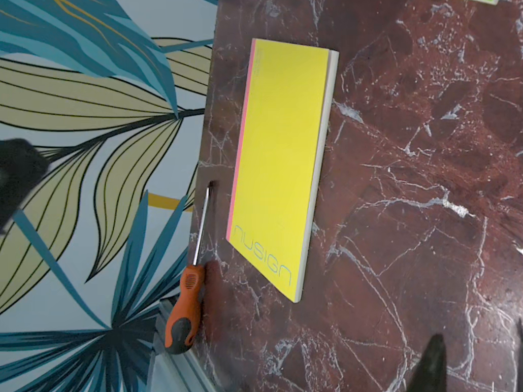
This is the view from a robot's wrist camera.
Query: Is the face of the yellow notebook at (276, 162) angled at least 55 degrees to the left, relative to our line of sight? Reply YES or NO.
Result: YES
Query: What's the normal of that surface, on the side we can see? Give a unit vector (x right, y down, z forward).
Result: x=-0.91, y=0.03, z=-0.41
